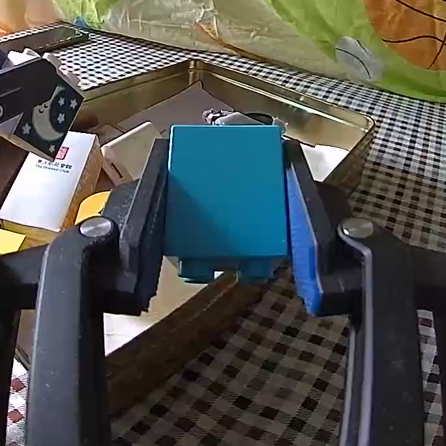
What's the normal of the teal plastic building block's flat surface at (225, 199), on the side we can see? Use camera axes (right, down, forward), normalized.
x=-0.07, y=-0.18, z=-0.98

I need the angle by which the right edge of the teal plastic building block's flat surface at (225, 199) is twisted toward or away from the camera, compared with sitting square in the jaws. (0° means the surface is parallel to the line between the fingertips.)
4° toward

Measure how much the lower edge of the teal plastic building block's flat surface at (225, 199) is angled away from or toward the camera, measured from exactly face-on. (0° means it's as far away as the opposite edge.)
14° toward

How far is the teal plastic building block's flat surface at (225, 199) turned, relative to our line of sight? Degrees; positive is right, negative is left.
-4

